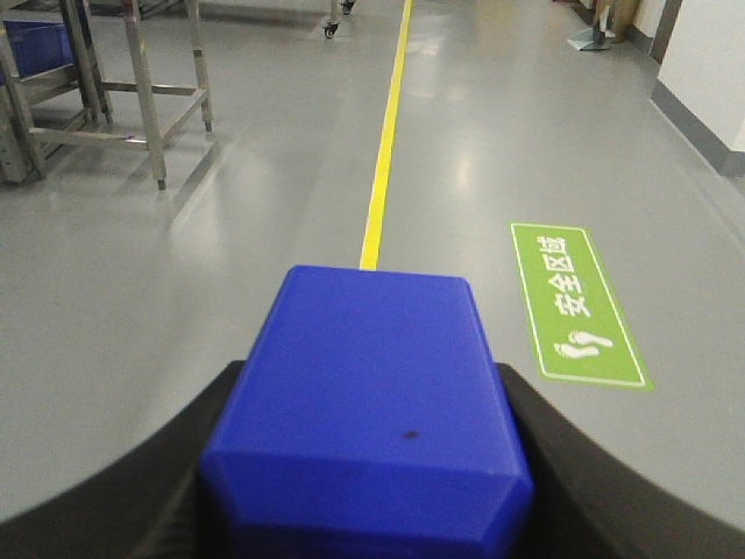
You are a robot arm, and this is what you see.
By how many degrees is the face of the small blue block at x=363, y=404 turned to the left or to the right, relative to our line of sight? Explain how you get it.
Normal (right, down, forward): [0.04, -0.93, -0.37]
Result: 3° to the right.
